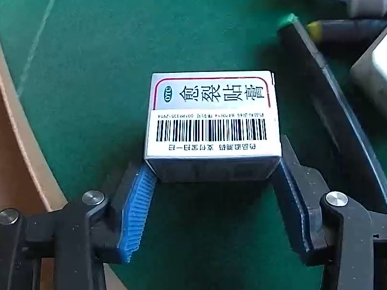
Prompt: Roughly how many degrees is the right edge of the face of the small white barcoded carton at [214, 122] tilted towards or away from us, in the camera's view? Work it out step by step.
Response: Normal (right, down, forward): x=-0.09, y=-0.30, z=-0.95
Result: 1° towards us

